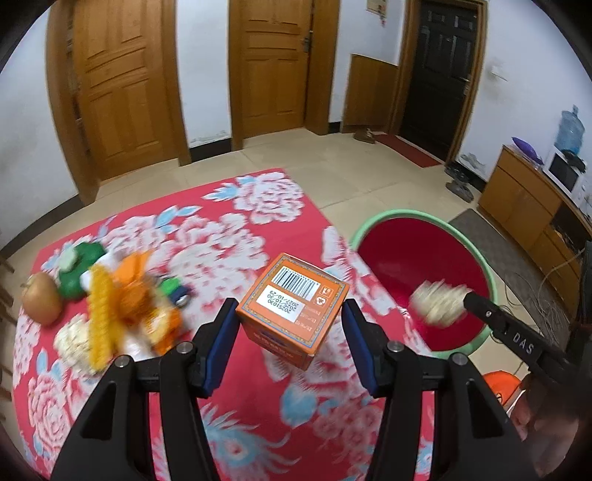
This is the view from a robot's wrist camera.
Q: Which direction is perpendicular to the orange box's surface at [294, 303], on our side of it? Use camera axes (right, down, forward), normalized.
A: x=0.04, y=-0.65, z=-0.76
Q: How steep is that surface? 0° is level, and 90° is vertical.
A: 4°.
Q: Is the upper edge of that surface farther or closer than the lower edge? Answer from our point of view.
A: Farther.
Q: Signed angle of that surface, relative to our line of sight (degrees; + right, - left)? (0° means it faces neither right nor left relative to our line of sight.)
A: 2
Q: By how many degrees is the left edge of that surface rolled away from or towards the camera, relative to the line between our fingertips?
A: Towards the camera by 1°.
